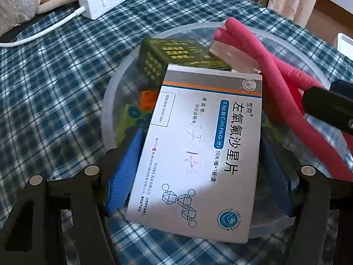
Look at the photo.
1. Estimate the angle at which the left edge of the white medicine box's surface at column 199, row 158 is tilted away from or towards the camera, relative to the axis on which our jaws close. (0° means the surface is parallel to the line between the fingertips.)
3 degrees away
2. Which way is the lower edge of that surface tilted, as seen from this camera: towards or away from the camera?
towards
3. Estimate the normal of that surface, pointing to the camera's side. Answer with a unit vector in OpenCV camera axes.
x=-0.14, y=-0.36, z=-0.92
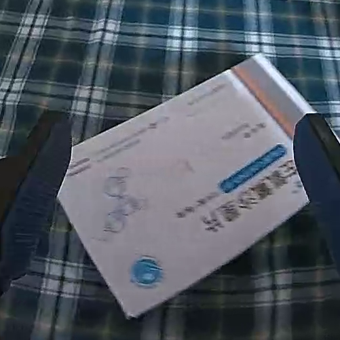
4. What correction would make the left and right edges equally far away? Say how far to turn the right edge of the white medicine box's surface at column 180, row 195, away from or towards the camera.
turn it 6 degrees towards the camera
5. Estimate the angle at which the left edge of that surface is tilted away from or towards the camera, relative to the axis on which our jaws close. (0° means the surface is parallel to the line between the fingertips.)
4 degrees towards
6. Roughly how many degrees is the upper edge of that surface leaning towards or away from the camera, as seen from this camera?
17 degrees away
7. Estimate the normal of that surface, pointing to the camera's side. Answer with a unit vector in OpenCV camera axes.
x=0.07, y=-0.35, z=-0.93
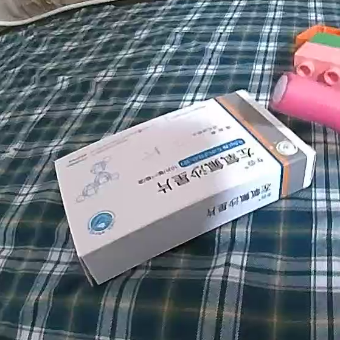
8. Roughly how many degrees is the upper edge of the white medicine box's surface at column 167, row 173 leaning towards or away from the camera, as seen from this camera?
48 degrees away
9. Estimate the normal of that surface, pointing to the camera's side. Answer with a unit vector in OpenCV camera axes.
x=-0.17, y=-0.74, z=-0.65
